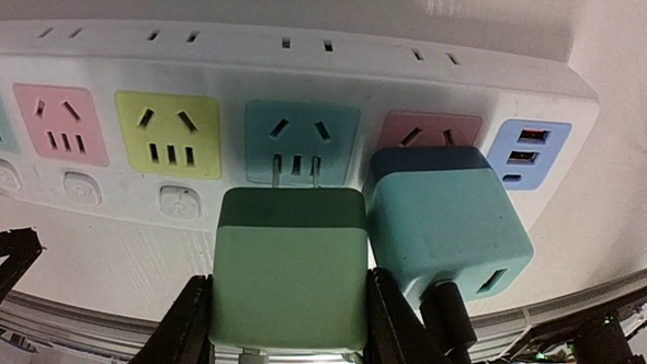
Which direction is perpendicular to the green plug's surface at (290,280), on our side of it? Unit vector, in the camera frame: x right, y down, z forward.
x=0.03, y=-0.47, z=-0.88

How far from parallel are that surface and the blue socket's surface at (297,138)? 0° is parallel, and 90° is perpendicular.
73 deg

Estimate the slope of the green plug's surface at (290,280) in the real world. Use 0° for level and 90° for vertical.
73 deg

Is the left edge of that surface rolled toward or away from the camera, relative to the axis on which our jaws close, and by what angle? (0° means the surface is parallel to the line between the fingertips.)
2 deg away

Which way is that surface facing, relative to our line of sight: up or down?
up

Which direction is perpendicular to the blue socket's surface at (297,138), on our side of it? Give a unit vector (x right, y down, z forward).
x=0.05, y=0.71, z=-0.71

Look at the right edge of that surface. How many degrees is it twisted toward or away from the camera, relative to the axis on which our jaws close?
2 deg toward

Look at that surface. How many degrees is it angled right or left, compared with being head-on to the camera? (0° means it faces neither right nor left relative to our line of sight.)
0 deg

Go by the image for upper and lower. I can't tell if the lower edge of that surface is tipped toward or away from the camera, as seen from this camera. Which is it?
away

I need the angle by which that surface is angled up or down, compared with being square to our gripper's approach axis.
6 deg down

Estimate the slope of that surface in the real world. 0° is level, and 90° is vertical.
0 deg

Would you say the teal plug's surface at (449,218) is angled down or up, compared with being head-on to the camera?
up

